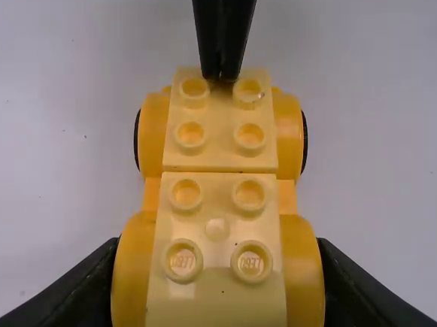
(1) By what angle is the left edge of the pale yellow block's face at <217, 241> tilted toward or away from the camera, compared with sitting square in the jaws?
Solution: 1° away
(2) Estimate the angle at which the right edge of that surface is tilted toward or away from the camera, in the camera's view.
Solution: 0°
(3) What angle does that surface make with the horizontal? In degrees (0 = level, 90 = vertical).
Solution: 2°
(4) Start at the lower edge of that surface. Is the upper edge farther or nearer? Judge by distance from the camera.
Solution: farther
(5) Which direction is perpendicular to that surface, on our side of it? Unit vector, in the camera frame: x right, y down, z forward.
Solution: (0.00, -0.39, -0.92)
